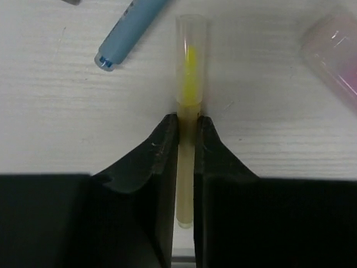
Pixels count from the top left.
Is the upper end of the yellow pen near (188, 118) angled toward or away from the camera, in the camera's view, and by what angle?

31 deg toward the camera.

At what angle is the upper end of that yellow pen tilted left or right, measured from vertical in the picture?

3 deg right.

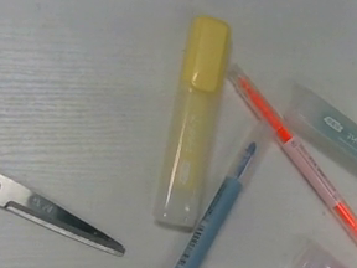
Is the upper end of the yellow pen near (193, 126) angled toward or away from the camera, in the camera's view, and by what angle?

14 deg away from the camera.

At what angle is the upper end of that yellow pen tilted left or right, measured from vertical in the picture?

12 deg right.

